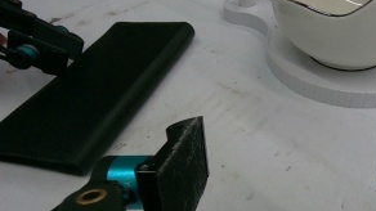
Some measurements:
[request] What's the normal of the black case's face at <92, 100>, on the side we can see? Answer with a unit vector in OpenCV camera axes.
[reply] (-0.27, -0.74, -0.62)
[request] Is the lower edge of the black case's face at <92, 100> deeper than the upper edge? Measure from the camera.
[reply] No
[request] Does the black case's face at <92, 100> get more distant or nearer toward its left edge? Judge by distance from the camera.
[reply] More distant
